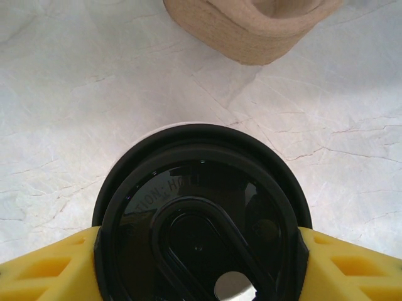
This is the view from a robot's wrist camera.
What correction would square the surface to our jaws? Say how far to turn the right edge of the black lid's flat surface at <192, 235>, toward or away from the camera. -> Turn it 1 degree away from the camera
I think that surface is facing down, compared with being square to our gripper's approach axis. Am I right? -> No
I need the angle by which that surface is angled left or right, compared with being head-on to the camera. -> 2 degrees left
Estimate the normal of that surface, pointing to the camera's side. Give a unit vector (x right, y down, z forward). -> x=0.00, y=0.00, z=-1.00
